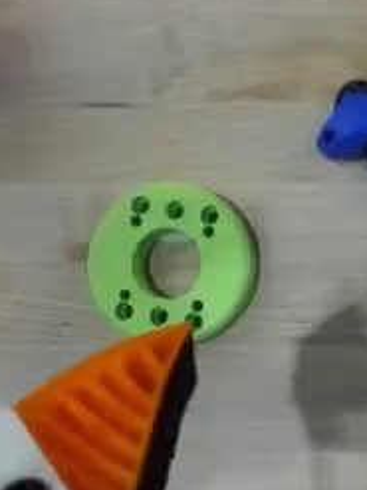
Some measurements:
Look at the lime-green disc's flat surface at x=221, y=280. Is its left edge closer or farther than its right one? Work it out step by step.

Normal (right, down, forward): [-0.30, -0.11, -0.95]
Result: farther

